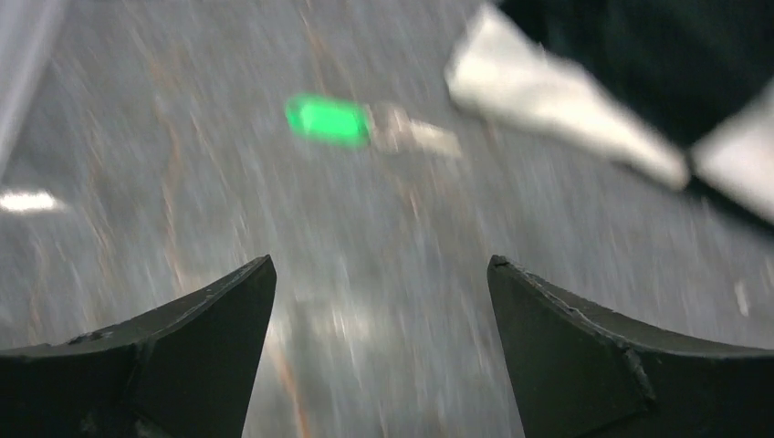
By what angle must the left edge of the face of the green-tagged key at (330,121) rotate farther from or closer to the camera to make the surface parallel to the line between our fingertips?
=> Turn it 1° farther from the camera.
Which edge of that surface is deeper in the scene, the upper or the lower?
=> The upper edge.
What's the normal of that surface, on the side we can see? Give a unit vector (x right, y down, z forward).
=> [0.03, -0.39, -0.92]
